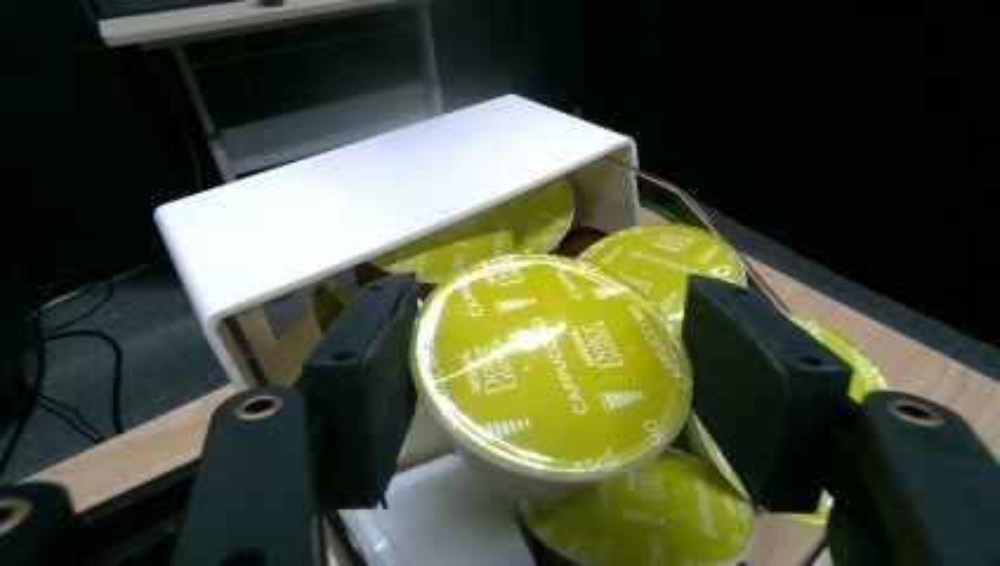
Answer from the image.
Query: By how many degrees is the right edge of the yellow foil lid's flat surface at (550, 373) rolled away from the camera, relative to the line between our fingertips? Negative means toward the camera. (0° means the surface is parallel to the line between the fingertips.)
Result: 4
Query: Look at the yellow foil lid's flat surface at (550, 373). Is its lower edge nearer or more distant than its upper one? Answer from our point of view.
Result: Nearer.
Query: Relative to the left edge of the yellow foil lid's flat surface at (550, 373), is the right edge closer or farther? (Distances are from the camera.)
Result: Farther.
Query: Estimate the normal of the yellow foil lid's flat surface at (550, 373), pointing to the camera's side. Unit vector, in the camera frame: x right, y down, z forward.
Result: (0.07, -0.66, -0.75)
